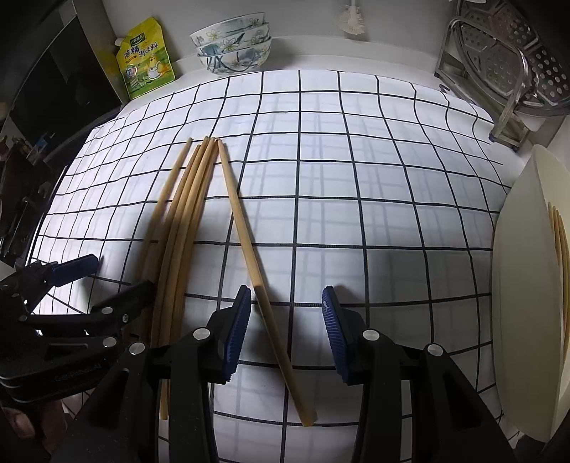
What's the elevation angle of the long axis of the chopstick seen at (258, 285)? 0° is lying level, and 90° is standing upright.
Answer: 1°
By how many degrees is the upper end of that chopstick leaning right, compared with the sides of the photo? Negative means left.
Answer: -17
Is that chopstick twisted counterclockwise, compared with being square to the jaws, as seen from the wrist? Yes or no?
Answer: yes
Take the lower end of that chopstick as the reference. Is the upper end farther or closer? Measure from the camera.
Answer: farther
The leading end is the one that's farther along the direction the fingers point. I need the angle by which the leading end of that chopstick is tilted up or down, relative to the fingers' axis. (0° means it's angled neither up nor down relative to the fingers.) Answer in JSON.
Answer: {"direction": "up", "degrees": 51}
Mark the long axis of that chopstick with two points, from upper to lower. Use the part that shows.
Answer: (220, 139) and (308, 426)
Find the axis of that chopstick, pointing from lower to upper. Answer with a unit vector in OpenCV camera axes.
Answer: x=-0.32, y=-0.84, z=0.44
